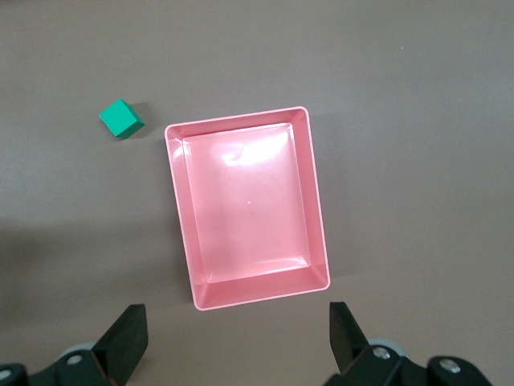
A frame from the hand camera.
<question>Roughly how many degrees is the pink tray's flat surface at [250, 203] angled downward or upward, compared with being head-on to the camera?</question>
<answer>Downward by 7 deg.</answer>
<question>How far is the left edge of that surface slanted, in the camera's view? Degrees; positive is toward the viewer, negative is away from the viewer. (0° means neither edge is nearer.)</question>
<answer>2</answer>
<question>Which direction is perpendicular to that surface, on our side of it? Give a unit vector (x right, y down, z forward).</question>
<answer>(0.05, 0.08, -1.00)</answer>
